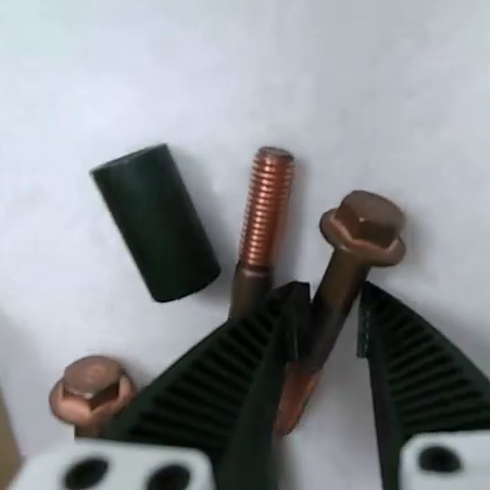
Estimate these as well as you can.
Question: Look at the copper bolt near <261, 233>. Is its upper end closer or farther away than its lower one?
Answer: Closer

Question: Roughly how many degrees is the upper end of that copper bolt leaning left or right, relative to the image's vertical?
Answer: 11° right

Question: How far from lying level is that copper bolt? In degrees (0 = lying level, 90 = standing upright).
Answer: 1°

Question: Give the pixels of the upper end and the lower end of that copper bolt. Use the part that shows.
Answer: <277, 148> and <245, 319>

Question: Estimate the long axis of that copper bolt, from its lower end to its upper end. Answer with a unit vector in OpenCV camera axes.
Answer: (0.15, -0.91, -0.38)

